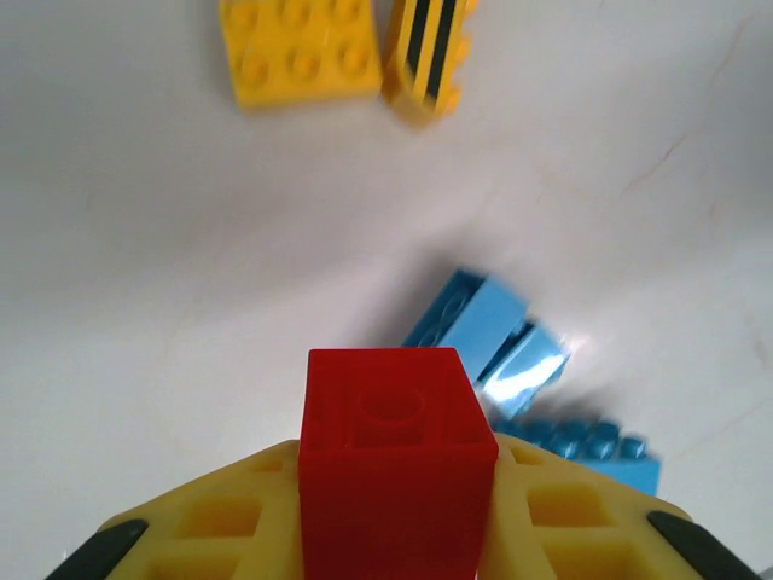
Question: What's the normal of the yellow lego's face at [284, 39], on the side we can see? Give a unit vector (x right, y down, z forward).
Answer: (0.19, 0.18, -0.97)

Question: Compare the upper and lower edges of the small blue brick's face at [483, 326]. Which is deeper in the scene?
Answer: the lower edge

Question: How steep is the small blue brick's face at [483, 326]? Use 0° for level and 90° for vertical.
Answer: 1°

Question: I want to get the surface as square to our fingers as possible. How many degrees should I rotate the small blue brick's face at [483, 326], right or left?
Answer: turn it left by 11°

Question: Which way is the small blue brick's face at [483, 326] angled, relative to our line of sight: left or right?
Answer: right

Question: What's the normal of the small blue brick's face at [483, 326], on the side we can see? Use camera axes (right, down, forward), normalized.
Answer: (0.18, 0.14, -0.97)

